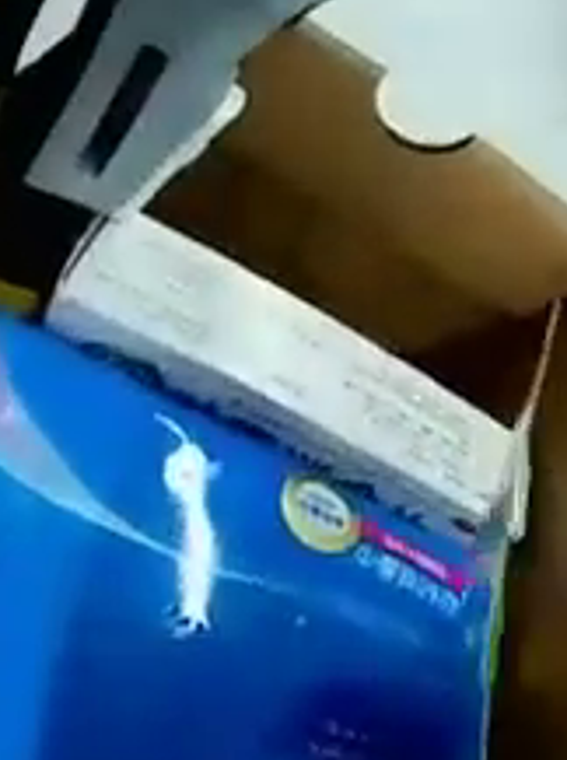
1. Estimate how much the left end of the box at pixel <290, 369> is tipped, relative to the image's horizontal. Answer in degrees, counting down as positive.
-29
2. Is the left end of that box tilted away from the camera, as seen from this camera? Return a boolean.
false
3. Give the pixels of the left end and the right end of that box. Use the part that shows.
<75, 255> and <504, 497>
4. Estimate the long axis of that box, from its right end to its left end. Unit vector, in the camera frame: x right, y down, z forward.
(-0.84, -0.49, -0.21)
